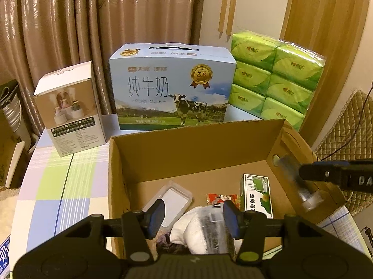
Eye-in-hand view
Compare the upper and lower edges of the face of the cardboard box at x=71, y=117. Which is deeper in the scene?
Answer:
Lower
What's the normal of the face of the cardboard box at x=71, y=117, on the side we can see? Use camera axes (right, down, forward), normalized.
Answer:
(0.41, 0.63, -0.66)
